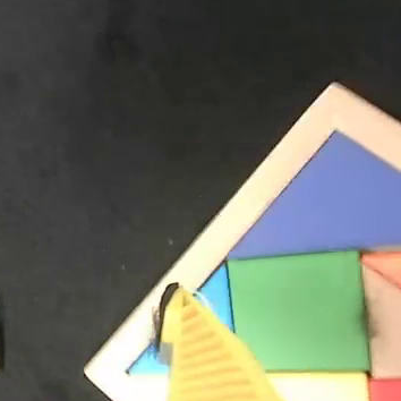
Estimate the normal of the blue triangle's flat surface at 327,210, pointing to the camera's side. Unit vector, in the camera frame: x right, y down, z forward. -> [-0.01, 0.04, -1.00]
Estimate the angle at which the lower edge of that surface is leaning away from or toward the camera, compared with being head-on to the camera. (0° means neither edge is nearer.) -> Away from the camera by 3°.
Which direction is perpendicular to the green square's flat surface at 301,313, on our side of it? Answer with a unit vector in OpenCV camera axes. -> [-0.02, 0.02, -1.00]
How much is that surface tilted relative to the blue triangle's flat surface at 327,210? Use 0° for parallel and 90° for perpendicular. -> 1°.
